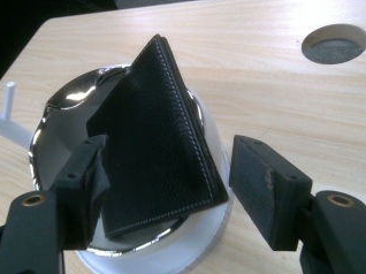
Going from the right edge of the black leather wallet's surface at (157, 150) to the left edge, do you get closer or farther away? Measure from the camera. farther away
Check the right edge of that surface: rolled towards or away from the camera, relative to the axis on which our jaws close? towards
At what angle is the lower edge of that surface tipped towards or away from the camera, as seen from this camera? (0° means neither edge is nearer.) 1 degree towards
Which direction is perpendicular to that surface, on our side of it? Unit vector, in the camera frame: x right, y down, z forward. (-0.66, -0.04, -0.75)
